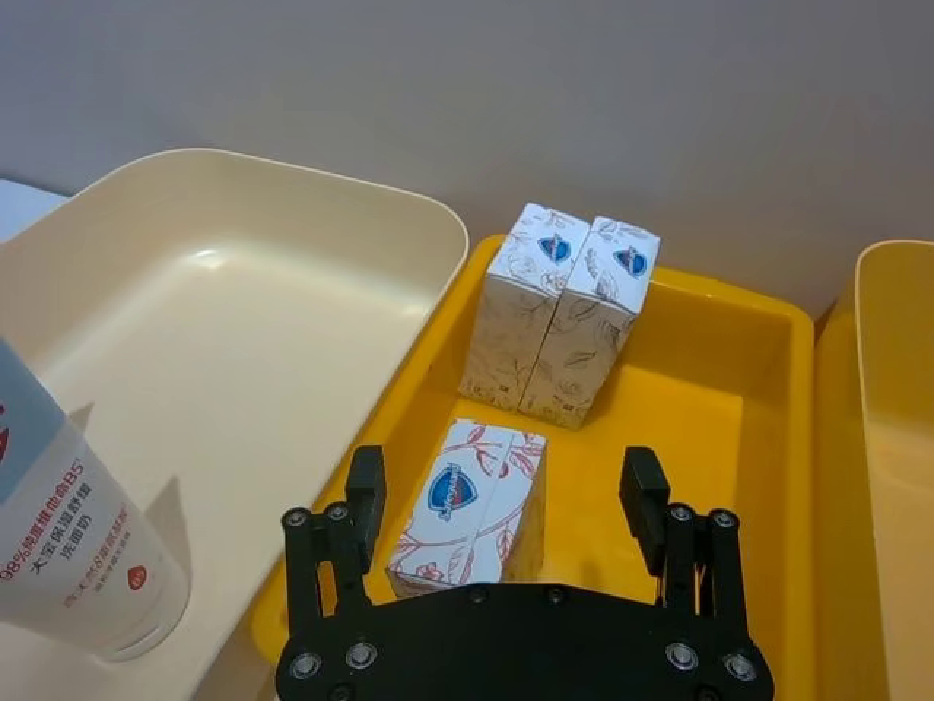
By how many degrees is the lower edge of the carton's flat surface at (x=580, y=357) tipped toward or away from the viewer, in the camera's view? 46 degrees away.
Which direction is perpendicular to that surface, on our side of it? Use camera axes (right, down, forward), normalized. x=-0.35, y=0.69, z=-0.63
